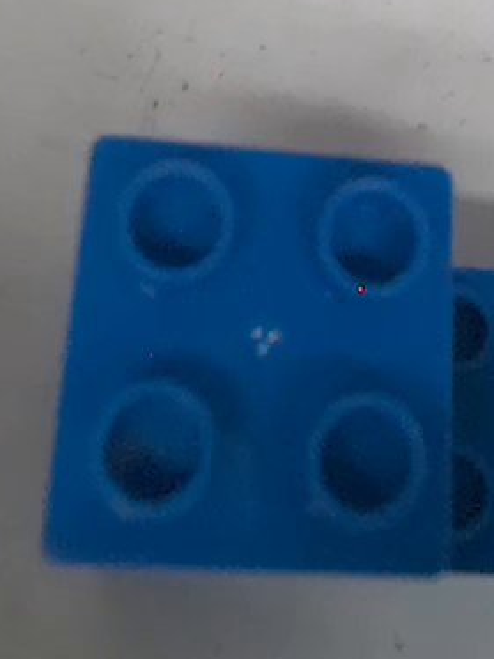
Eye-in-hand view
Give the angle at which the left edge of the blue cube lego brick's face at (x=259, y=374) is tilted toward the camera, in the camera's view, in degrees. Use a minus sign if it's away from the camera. 4
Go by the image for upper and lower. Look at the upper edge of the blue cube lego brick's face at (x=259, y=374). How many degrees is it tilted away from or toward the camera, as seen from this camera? 5° away from the camera
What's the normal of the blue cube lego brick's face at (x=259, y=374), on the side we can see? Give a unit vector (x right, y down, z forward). [0.06, -0.12, -0.99]
